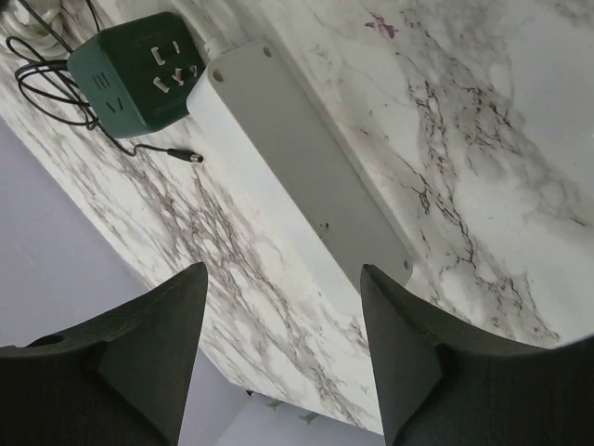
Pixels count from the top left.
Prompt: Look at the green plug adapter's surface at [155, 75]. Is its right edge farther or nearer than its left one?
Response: farther

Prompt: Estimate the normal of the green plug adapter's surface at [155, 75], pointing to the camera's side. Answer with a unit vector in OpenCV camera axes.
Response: (0.69, 0.10, -0.71)

